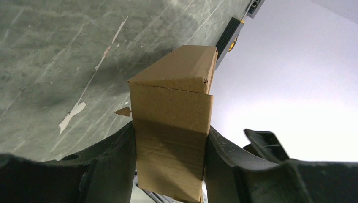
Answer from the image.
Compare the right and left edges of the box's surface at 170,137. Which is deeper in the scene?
The left edge

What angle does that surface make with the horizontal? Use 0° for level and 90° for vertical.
79 degrees

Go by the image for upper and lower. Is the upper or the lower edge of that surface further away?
The lower edge

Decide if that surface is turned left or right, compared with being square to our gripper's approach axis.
Left

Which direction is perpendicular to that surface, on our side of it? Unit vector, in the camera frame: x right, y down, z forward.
[-0.20, 0.32, -0.93]

